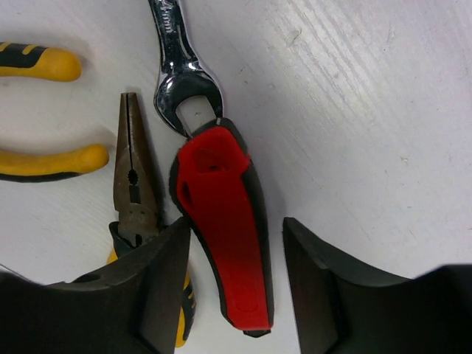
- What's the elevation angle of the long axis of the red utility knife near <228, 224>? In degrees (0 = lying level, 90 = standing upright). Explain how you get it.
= Ends: upper <199, 123>; lower <260, 335>
Axis, lower to upper (right, down, forward): [-0.20, -0.83, -0.52]
Up: [-0.02, 0.49, -0.87]
Result: 3°.
